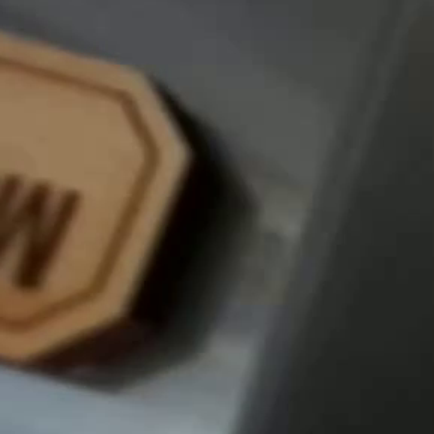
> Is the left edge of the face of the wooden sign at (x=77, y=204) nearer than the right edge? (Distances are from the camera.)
No.
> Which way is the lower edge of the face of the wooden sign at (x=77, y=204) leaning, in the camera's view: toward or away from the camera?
Toward.
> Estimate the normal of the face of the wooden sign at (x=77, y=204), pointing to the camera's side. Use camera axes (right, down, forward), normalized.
x=-0.48, y=-0.39, z=-0.79
